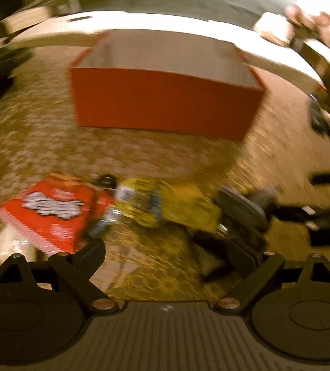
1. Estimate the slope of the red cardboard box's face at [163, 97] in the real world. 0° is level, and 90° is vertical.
85 degrees.
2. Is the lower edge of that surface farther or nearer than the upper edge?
Farther.
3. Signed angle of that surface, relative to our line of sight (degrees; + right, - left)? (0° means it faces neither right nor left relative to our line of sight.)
-4
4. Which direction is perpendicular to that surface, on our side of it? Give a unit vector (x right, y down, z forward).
(-0.05, 0.87, -0.49)
